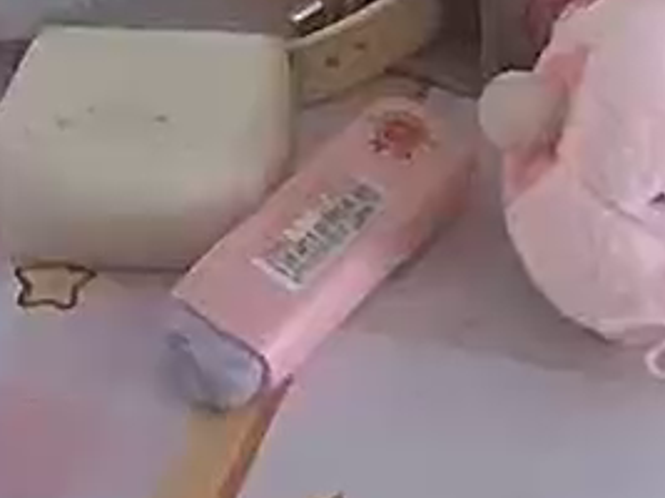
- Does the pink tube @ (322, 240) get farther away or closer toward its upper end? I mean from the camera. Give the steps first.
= Ends: upper (462, 96); lower (184, 385)
Axis, lower to upper (right, down, forward): [0.60, -0.62, 0.50]
Result: Farther away
